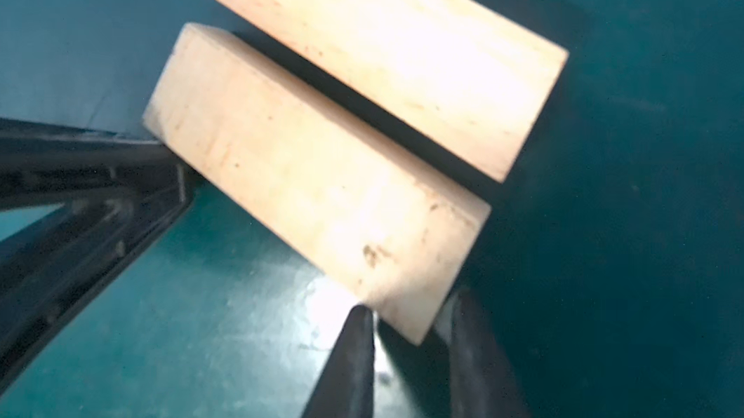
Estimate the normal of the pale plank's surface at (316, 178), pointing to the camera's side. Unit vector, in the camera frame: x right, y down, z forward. (-0.35, 0.20, -0.91)
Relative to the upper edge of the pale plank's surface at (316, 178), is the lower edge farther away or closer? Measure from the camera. farther away
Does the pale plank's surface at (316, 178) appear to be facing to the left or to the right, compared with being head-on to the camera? left
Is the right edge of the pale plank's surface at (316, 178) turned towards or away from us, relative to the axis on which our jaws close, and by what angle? 17 degrees towards
